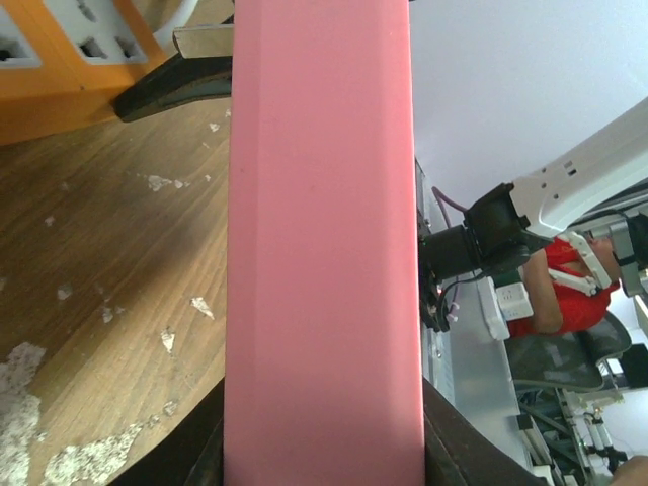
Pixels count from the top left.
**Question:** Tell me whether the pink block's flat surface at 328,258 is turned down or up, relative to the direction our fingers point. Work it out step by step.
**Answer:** Normal (right, down, forward): [0.00, -0.15, -0.99]
Fingers: [0.00, -0.42, 0.91]
Result: Up

